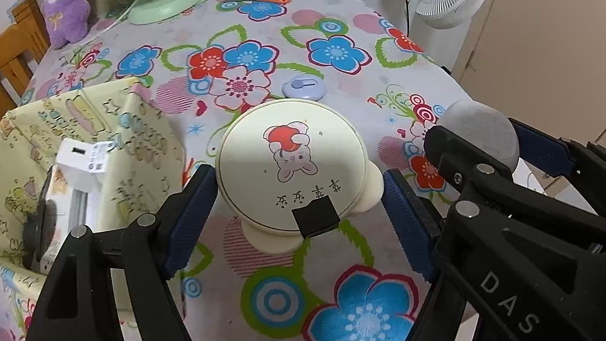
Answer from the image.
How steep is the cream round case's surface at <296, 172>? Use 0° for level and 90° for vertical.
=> 5°.
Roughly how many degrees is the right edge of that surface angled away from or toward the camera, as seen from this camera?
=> Away from the camera by 2°.
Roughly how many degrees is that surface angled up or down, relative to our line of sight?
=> Up by 23°.
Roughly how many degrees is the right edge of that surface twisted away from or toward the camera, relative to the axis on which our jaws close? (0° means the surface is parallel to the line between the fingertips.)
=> Away from the camera by 1°.
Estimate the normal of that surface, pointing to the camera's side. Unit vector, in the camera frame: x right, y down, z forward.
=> (0.05, -0.40, -0.92)
